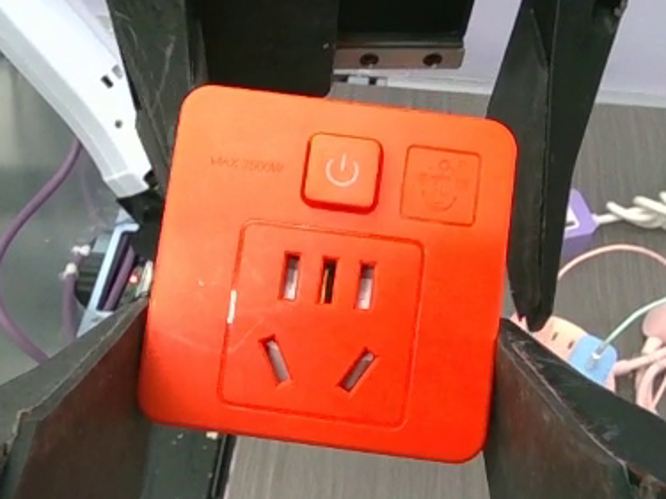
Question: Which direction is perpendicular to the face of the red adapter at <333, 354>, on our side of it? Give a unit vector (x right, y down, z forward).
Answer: x=-0.01, y=-0.11, z=-0.99

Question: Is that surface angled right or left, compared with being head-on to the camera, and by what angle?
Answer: 0 deg

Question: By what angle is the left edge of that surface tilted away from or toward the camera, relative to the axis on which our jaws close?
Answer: 0 deg

